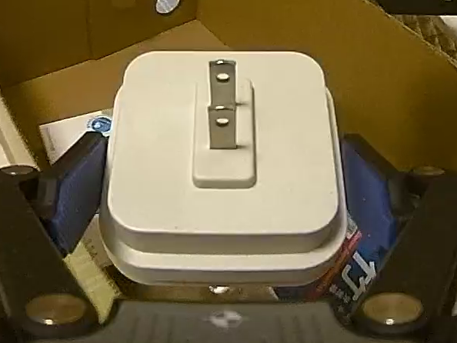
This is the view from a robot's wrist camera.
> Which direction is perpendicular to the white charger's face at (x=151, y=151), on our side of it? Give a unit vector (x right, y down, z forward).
x=-0.01, y=-0.48, z=-0.88
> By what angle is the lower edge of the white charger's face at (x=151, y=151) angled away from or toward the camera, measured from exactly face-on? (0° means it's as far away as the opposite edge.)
Toward by 31°.
